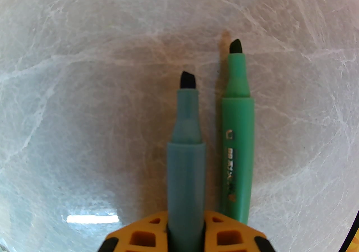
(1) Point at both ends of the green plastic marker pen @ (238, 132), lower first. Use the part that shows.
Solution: (232, 223) and (234, 39)
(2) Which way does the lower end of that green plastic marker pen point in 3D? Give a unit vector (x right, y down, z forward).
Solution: x=0.03, y=0.99, z=0.12
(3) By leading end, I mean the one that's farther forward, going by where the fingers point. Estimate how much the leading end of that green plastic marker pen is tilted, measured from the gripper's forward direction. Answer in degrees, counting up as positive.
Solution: 68
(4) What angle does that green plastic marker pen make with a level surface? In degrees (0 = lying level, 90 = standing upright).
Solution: 3°.
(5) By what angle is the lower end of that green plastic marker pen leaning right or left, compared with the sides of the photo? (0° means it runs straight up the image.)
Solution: 1° left.
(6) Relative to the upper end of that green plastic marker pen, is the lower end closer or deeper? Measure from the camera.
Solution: Deeper.
